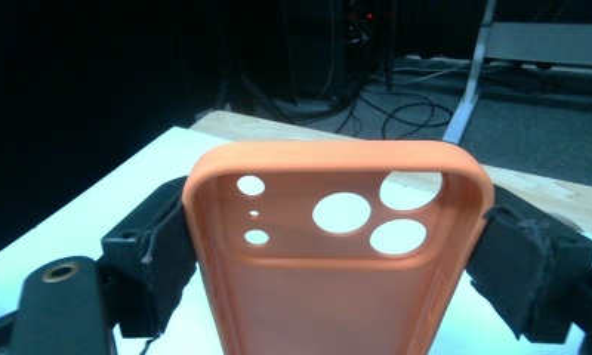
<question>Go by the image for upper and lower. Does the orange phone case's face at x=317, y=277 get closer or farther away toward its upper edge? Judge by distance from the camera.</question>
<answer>closer</answer>
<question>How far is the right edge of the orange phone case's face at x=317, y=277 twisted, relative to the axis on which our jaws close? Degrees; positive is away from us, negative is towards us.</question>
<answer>-3</answer>
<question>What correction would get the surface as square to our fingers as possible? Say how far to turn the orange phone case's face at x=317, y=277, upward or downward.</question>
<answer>turn it up by 9°</answer>
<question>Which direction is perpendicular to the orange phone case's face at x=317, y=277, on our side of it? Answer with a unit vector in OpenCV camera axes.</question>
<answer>(-0.04, 0.45, -0.89)</answer>
